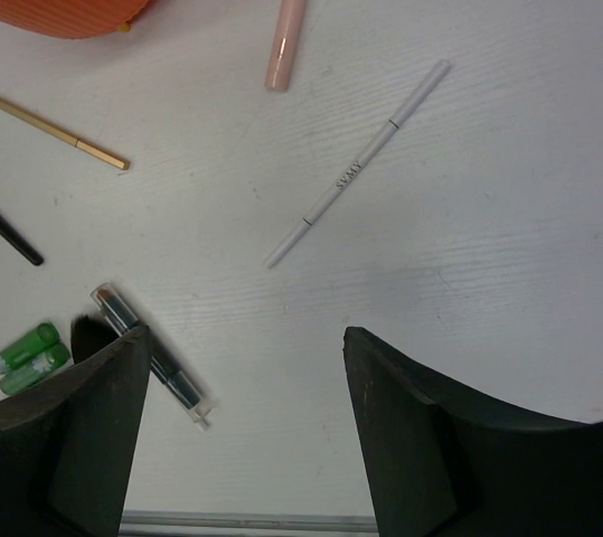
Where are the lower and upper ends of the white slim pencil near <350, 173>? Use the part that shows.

<266, 266> and <449, 62>

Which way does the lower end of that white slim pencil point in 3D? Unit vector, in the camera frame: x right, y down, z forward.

x=-0.65, y=0.70, z=0.29

